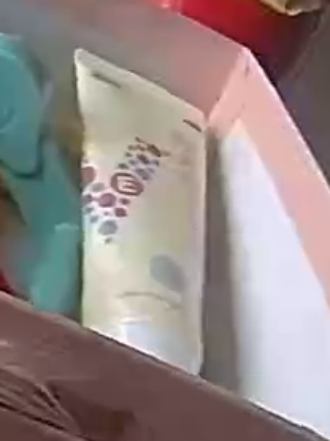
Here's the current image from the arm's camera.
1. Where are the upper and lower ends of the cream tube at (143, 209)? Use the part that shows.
(134, 45) and (142, 374)
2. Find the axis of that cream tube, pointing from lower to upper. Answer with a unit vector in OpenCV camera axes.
(-0.01, -0.61, 0.79)
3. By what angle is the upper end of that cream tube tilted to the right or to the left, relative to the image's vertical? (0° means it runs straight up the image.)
1 degree left
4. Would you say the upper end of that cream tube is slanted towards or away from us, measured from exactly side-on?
away
